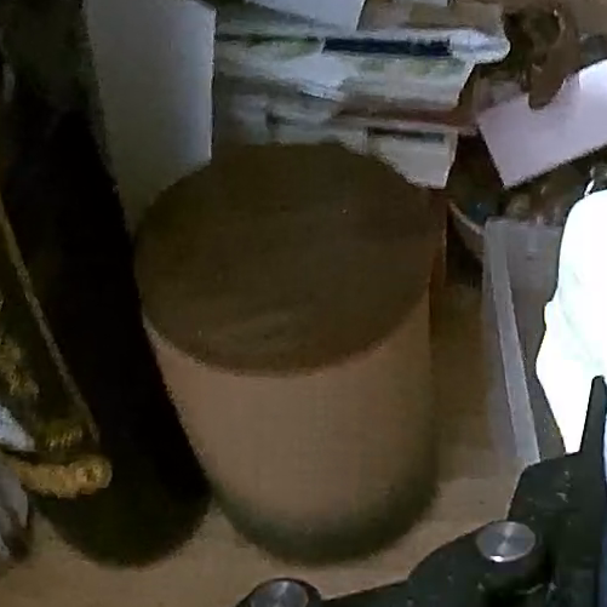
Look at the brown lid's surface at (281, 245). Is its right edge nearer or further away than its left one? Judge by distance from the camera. nearer
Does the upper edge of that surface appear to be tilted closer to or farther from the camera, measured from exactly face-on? farther from the camera
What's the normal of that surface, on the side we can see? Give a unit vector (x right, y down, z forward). x=-0.11, y=-0.73, z=-0.68
